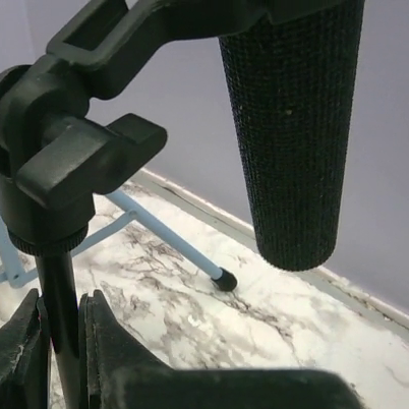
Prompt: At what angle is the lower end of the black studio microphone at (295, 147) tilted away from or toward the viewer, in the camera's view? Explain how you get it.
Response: Ends: lower (304, 270); upper (285, 11)
Axis, upper to lower (right, down, forward): (0.22, 0.55, 0.80)
Result: away from the viewer by 54 deg

